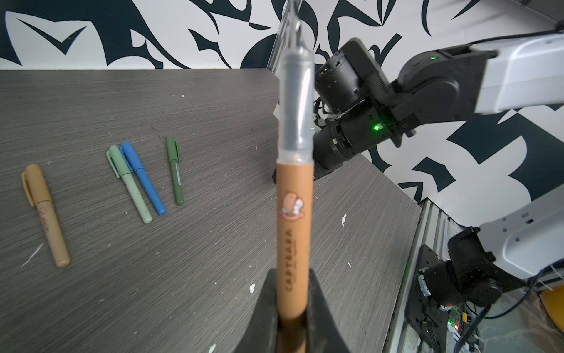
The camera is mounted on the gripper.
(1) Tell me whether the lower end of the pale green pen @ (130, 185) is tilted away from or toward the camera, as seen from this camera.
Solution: Toward.
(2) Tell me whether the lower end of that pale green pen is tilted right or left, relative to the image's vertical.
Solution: Right.
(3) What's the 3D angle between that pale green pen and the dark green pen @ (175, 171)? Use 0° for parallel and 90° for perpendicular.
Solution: 19 degrees.
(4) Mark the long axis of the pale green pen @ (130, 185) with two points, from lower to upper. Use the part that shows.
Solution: (149, 222) and (109, 146)
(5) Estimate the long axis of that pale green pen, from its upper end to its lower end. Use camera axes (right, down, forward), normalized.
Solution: x=0.64, y=0.71, z=-0.30
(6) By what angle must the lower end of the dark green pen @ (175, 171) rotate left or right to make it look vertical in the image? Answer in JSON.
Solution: {"turn": "left", "degrees": 8}
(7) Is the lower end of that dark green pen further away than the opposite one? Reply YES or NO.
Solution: NO
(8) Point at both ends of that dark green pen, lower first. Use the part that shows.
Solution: (180, 205) and (170, 135)
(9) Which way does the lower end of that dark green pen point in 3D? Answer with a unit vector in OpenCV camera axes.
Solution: x=0.38, y=0.79, z=-0.48
